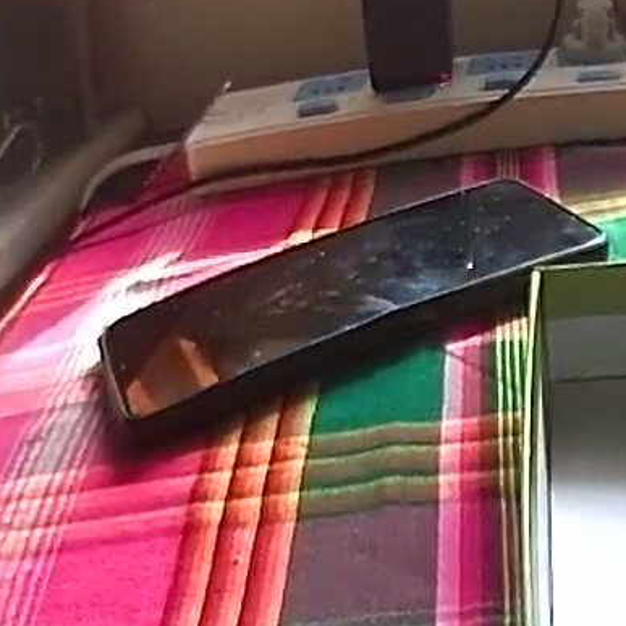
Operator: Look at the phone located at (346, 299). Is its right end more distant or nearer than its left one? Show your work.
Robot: Ends: right (595, 205); left (107, 412)
Axis, left to right (right, down, forward): (0.90, -0.36, 0.24)
Result: More distant.
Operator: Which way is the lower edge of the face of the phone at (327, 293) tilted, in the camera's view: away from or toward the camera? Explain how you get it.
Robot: Normal (right, down, forward): (-0.22, -0.86, -0.46)
Result: Toward.
